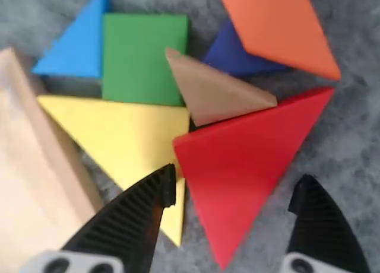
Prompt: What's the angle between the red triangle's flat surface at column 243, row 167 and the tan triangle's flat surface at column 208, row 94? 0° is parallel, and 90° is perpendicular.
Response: 17 deg.

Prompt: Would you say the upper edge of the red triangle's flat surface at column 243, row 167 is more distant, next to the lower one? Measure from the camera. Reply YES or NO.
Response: NO

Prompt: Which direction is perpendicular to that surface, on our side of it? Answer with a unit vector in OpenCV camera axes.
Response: (-0.04, 0.36, -0.93)

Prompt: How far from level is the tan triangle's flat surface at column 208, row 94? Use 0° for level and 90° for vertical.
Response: 26 deg.

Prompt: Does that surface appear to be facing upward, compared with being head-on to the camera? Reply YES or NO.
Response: NO

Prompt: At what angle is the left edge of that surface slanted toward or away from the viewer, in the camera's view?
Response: Away from the viewer by 3 deg.

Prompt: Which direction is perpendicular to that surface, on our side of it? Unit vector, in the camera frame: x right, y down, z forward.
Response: (-0.10, 0.62, -0.78)

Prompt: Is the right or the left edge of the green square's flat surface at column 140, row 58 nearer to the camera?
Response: The right edge.

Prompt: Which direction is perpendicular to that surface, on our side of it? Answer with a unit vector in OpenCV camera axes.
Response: (-0.16, 0.21, -0.96)

